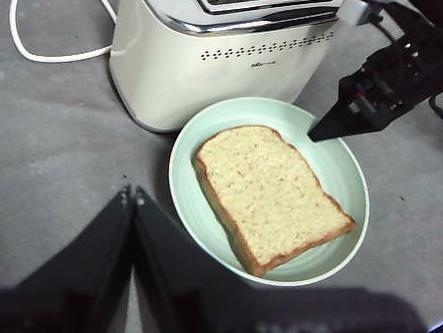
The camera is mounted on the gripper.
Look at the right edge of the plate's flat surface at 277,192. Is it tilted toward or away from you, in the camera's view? away from me
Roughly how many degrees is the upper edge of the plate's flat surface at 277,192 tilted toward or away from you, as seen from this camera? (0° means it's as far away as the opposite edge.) away from me by 29°
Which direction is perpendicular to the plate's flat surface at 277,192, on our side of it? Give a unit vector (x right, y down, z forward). x=0.26, y=-0.50, z=-0.83
